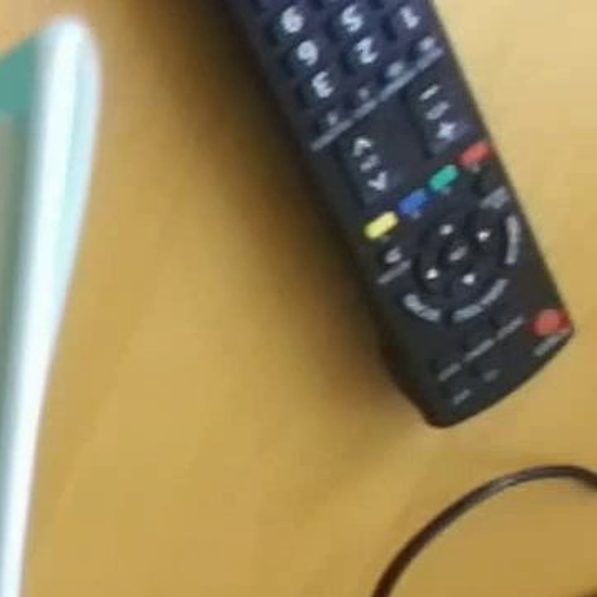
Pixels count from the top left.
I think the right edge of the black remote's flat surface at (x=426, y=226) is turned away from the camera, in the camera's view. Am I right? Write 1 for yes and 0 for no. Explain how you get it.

Normal (right, down, forward): x=0.59, y=0.14, z=-0.80
Result: 1

